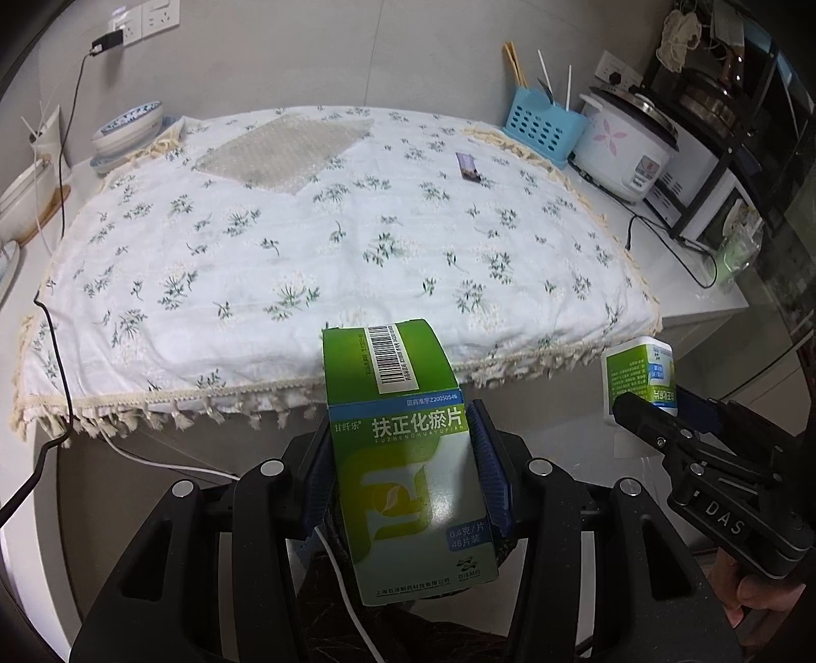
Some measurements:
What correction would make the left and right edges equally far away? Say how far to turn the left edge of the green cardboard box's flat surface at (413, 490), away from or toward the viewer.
Turn it 7 degrees away from the viewer

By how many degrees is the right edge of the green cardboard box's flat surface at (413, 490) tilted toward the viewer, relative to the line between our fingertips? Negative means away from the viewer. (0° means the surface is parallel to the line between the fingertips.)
-5

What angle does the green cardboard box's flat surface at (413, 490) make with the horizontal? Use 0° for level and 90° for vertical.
6 degrees

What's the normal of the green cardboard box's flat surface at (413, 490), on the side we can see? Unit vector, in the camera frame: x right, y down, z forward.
x=0.11, y=-0.48, z=-0.87

